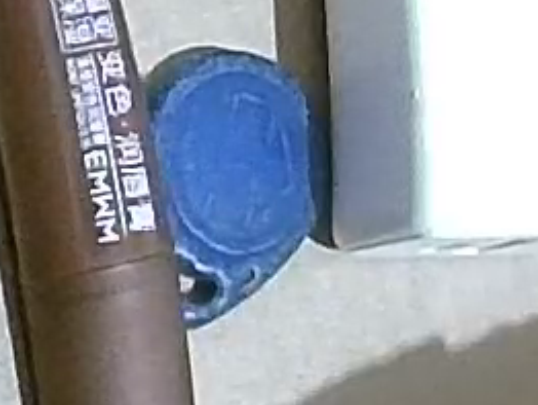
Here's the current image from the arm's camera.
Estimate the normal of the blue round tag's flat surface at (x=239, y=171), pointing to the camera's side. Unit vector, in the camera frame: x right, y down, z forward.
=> [0.51, -0.15, -0.85]
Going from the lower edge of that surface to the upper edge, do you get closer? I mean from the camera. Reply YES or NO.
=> NO
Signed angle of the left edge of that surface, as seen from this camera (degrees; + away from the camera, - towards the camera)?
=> -30
